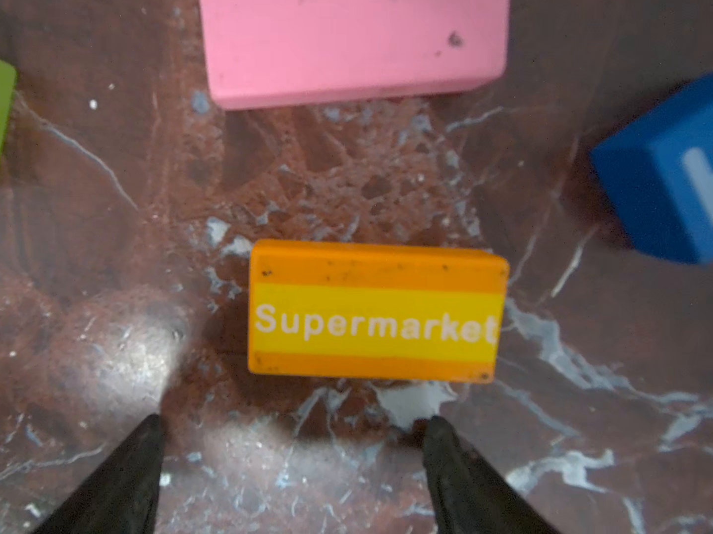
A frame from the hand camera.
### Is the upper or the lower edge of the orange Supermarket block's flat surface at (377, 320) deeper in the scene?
lower

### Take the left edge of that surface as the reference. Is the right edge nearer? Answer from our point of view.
no

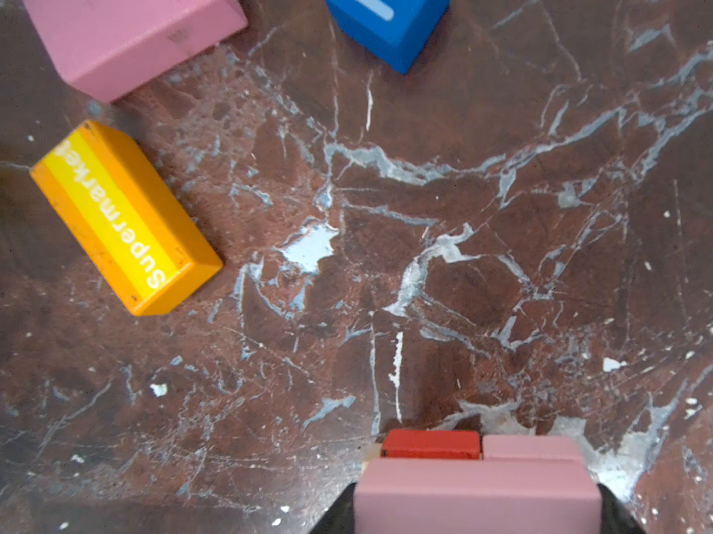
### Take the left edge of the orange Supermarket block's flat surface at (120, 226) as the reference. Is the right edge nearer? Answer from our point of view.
yes

